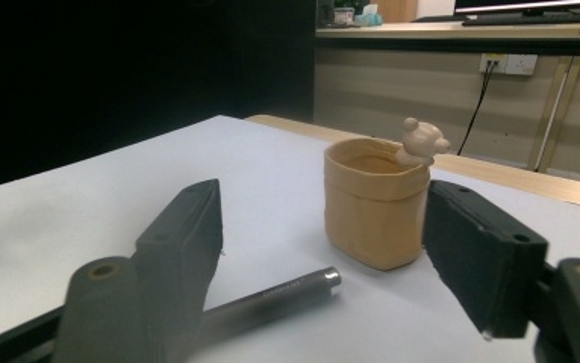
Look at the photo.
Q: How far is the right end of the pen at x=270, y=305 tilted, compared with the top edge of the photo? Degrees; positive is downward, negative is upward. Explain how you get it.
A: Ends: right x=341, y=279; left x=194, y=334
Result: -21
